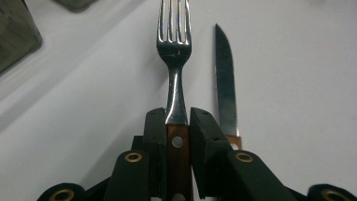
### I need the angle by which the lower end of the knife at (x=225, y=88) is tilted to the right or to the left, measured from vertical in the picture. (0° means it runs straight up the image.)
Right by 5 degrees

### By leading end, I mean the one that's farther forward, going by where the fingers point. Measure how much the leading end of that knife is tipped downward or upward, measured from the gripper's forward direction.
Up by 45 degrees

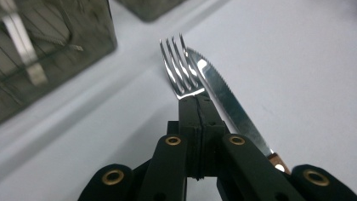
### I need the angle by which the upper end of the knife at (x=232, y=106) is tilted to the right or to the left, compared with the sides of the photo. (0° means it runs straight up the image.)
Left by 37 degrees

